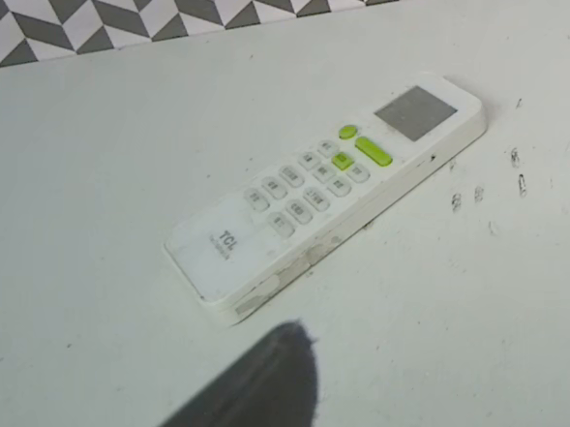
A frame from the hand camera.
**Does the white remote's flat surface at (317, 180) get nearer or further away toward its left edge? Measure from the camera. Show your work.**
Normal (right, down, forward): (-0.34, -0.68, -0.65)
Result: Further away

